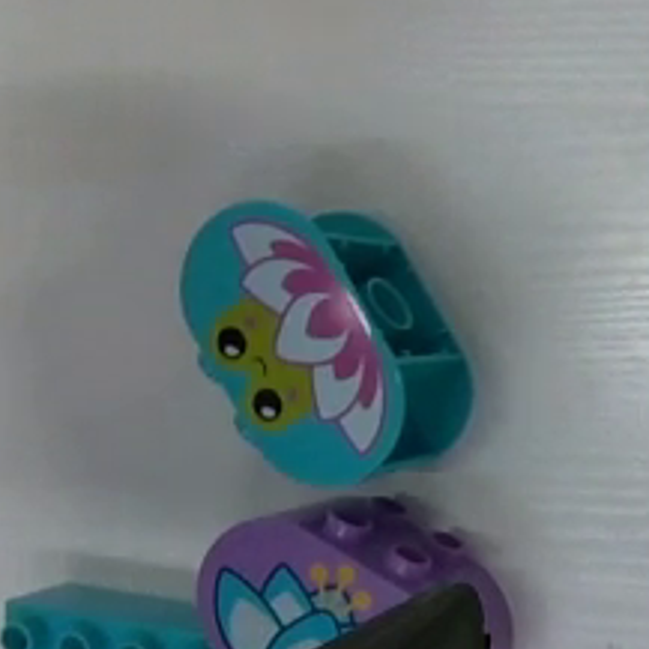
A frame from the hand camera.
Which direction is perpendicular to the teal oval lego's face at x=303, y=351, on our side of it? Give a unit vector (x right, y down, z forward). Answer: x=-0.55, y=0.03, z=-0.83
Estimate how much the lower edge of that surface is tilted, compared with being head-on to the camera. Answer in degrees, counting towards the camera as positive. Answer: -3
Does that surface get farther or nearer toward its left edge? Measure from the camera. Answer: Farther
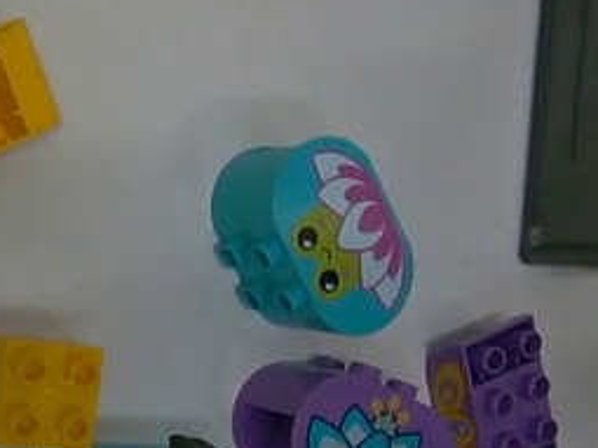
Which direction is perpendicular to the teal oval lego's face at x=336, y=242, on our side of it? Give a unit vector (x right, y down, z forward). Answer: x=0.62, y=-0.02, z=-0.79
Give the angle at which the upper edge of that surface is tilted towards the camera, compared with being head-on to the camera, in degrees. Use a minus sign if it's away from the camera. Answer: 0
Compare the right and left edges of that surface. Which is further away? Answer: Right
